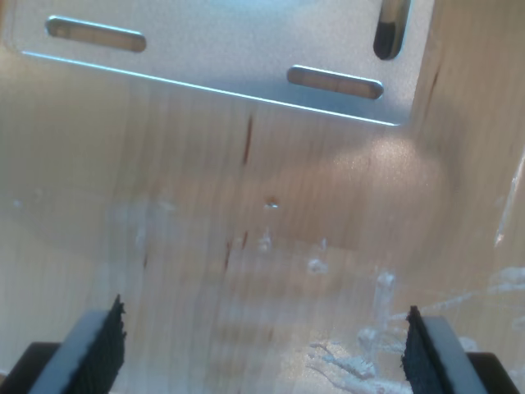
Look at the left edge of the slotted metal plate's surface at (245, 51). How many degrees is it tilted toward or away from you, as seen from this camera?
Away by 2 degrees
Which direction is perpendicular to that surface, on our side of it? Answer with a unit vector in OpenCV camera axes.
(-0.01, 0.18, -0.98)
